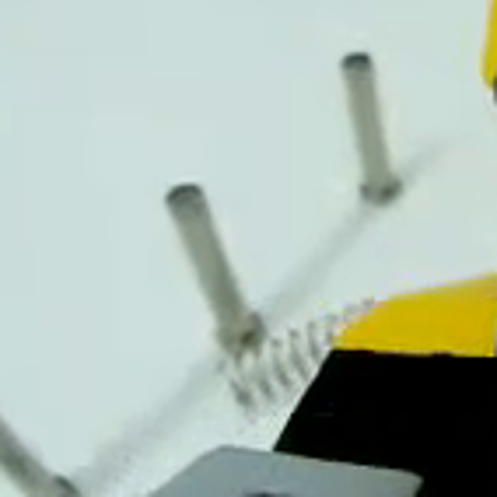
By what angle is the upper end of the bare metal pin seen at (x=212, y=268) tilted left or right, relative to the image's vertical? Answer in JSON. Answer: {"direction": "left", "degrees": 23}
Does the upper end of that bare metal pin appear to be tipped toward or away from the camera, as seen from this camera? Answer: toward
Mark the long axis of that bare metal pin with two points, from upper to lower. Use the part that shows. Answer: (x=180, y=186) and (x=248, y=348)
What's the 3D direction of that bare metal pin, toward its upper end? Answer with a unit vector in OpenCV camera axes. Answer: [-0.24, -0.72, -0.65]
